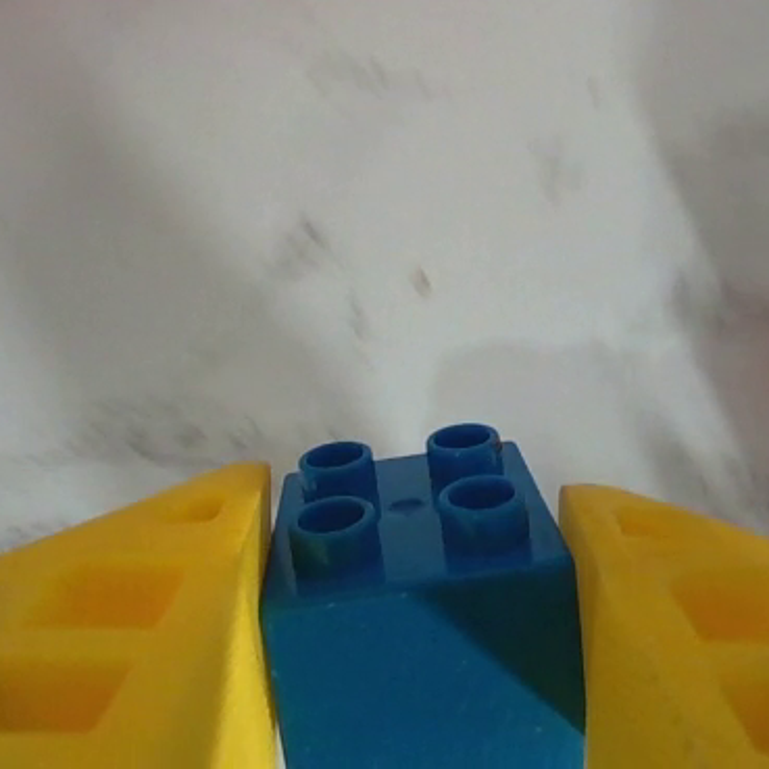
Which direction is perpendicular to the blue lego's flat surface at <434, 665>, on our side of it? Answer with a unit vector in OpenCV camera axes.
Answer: (0.04, 0.31, -0.95)
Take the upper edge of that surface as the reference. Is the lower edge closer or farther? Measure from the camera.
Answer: Farther.
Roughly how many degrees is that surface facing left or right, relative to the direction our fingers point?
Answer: Right by 6 degrees.
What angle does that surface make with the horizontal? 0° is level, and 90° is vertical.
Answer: 9 degrees.
